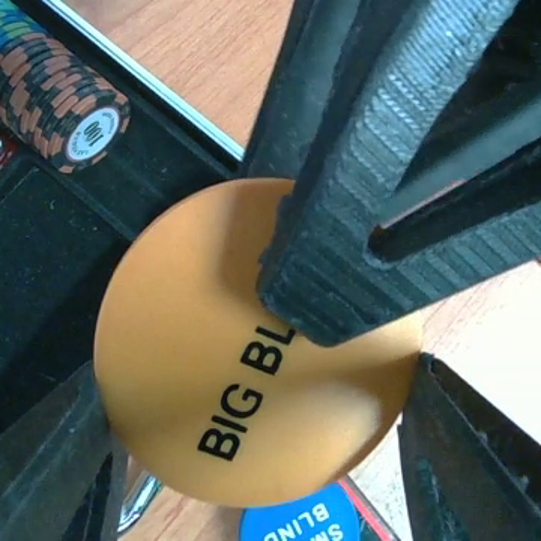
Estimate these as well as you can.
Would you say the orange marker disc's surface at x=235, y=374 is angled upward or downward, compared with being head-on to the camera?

Down.

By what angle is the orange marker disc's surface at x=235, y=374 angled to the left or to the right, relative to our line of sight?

Right by 6 degrees.

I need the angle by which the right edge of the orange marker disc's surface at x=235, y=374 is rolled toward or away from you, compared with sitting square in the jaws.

Away by 8 degrees.

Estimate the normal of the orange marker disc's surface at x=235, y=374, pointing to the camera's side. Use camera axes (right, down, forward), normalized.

x=0.15, y=0.27, z=-0.95

